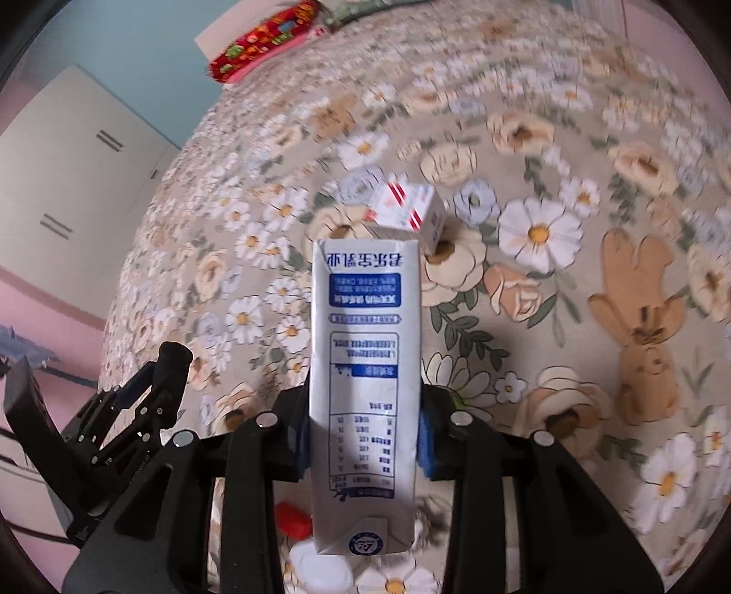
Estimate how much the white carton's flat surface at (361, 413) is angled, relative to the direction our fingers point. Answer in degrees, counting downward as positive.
-31

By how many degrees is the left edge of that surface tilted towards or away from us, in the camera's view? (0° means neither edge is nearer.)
2 degrees away from us

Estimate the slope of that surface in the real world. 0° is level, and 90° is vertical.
24 degrees

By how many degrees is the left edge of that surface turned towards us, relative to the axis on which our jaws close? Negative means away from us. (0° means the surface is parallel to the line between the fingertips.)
-2

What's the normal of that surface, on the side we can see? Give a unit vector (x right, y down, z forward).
[-0.03, -0.29, -0.96]

